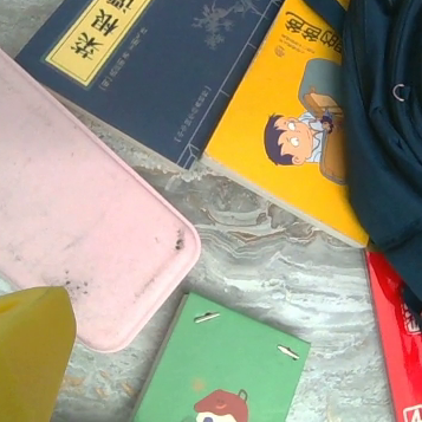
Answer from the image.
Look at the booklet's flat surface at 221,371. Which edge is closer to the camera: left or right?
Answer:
Left
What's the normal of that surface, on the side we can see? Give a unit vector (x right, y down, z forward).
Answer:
(0.26, -0.12, -0.96)
